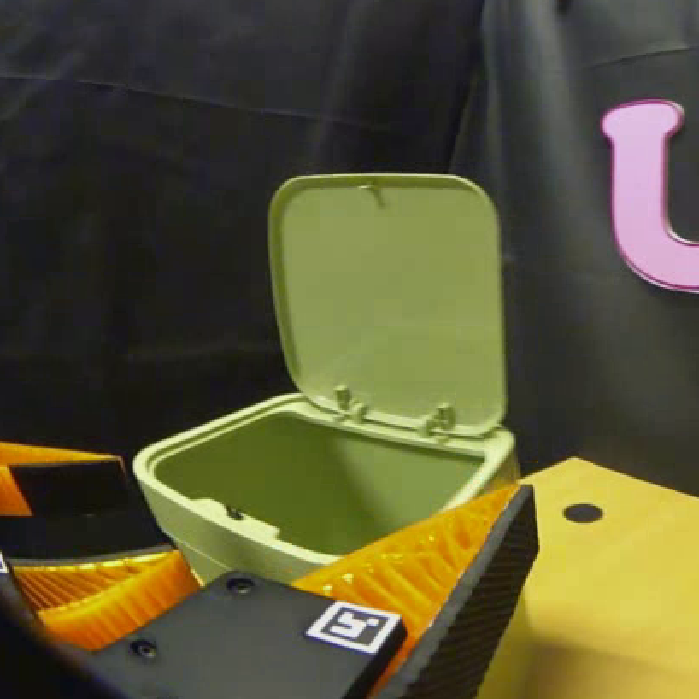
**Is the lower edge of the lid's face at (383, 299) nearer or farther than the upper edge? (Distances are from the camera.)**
Farther

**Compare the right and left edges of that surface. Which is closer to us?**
The right edge

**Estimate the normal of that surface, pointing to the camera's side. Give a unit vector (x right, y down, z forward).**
x=-0.58, y=0.35, z=-0.74

